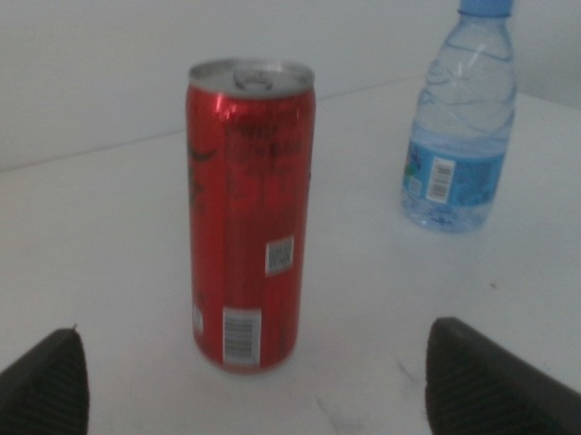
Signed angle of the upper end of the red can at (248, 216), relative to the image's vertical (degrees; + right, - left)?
0

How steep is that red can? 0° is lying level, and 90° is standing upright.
89°

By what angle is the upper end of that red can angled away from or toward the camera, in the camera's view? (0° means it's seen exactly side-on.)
34° toward the camera

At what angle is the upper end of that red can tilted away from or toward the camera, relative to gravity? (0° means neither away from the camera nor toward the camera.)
1° toward the camera

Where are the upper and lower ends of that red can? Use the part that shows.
(249, 59) and (247, 371)

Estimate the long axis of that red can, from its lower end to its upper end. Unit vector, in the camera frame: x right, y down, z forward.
[0.05, -0.85, -0.52]

